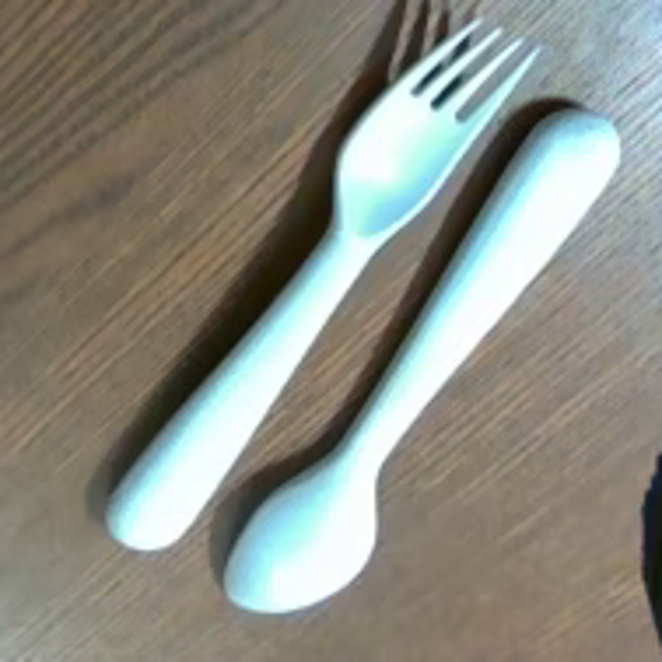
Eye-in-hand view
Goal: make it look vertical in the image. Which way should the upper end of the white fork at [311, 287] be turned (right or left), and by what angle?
Turn it left by 35 degrees
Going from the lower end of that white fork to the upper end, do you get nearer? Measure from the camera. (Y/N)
Y
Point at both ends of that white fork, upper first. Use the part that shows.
[492, 25] and [129, 548]
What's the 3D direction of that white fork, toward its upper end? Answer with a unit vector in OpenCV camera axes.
x=0.55, y=-0.77, z=-0.33
